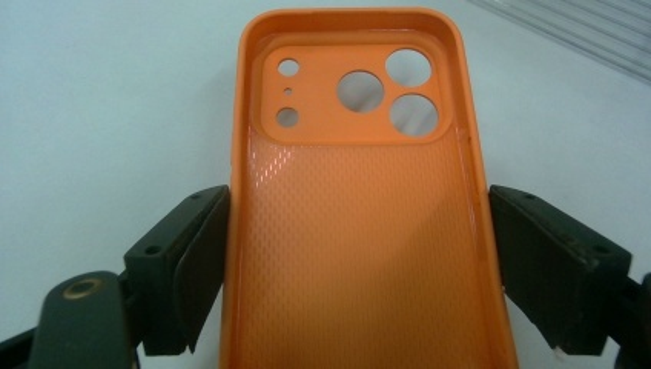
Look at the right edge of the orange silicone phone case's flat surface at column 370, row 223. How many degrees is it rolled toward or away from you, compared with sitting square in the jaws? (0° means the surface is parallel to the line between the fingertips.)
0 degrees
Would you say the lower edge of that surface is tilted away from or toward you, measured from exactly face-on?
toward me
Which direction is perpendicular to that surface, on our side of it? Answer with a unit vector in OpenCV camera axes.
(0.00, -0.29, -0.96)
